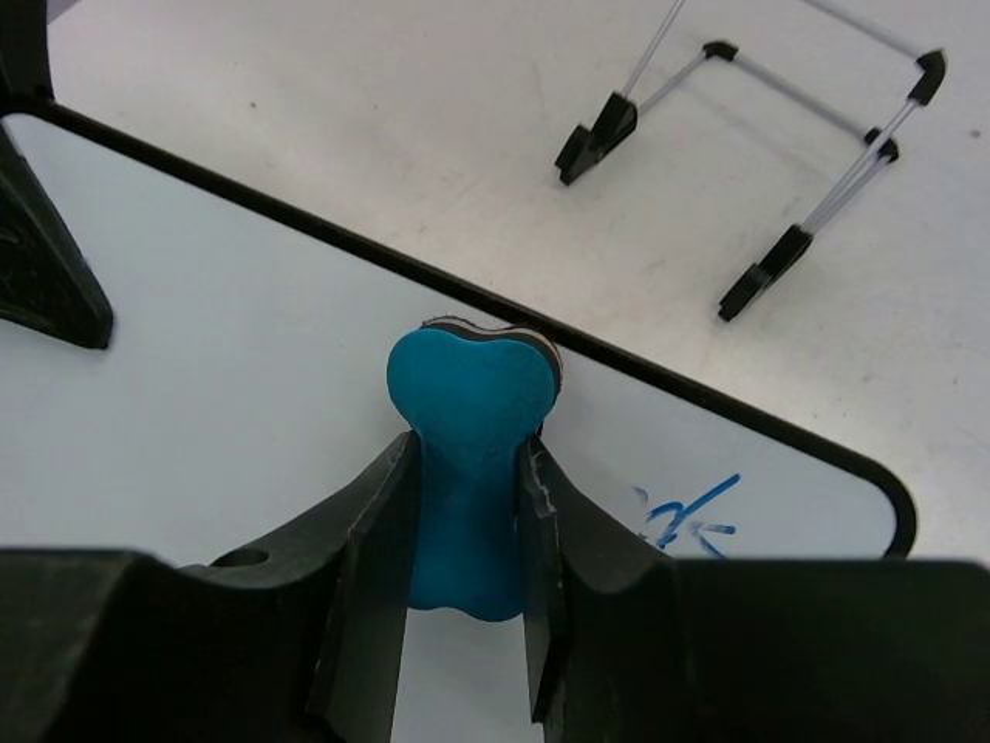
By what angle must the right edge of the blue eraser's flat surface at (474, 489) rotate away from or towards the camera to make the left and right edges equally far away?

Turn it away from the camera by 2°

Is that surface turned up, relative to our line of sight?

No

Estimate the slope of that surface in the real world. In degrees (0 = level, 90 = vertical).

34°

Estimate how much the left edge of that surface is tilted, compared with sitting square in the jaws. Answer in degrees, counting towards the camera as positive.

0

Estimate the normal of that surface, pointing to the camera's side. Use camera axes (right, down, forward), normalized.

x=0.00, y=0.21, z=-0.98

